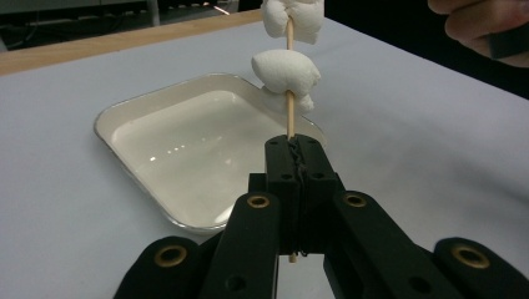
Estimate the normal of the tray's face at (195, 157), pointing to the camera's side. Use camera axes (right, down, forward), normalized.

[0.15, -0.71, -0.69]

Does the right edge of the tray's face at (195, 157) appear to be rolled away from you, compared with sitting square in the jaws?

yep

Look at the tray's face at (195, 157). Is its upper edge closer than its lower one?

nope

